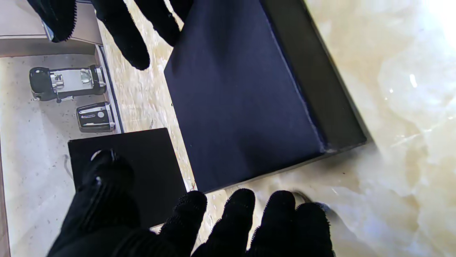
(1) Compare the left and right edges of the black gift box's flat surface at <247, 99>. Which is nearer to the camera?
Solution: the right edge
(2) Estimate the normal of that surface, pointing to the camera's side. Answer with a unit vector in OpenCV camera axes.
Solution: x=-0.80, y=0.12, z=-0.59
